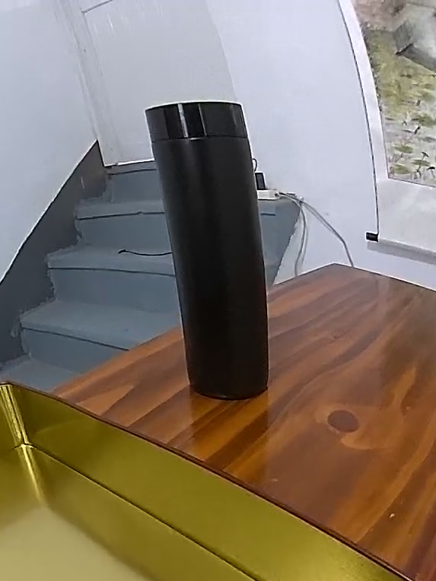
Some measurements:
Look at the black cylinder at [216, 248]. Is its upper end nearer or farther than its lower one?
nearer
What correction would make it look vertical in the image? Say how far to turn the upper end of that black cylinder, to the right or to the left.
turn it right by 8°
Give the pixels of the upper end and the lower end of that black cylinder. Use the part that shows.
[187, 102] and [231, 398]
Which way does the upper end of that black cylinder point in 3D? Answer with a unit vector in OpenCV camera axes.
[-0.08, -0.96, -0.26]
